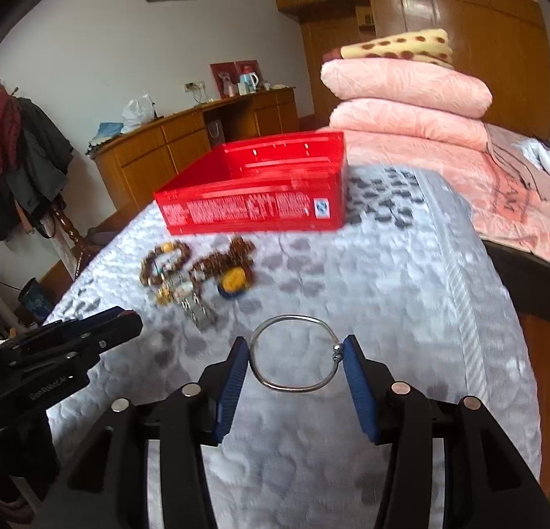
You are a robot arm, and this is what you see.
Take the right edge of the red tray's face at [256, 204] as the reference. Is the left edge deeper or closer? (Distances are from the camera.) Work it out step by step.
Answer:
Normal (right, down, forward): (-0.25, 0.65, -0.72)
Result: deeper
